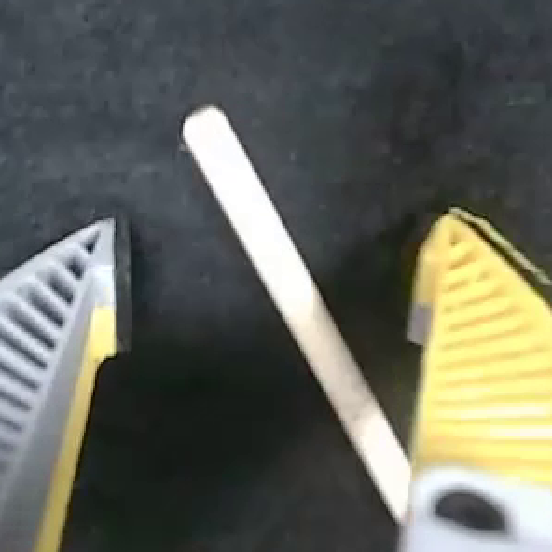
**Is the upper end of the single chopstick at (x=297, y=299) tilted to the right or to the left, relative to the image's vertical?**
to the left

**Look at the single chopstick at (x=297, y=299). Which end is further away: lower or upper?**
the lower end

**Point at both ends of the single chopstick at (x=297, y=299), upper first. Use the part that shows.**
(x=195, y=110) and (x=414, y=515)

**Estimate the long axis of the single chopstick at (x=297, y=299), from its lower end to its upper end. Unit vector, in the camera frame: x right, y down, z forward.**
[-0.42, -0.77, -0.47]

